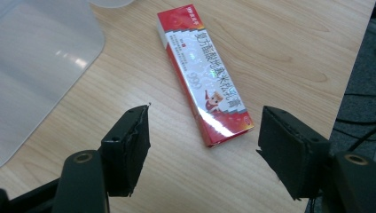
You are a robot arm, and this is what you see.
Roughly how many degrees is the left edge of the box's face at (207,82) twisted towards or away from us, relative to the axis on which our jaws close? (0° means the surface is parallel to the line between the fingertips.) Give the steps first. Normal (right, down, forward): (0.03, -0.31, -0.95)
Line between the fingertips: (1.00, 0.01, 0.01)
Result: Towards by 1 degree
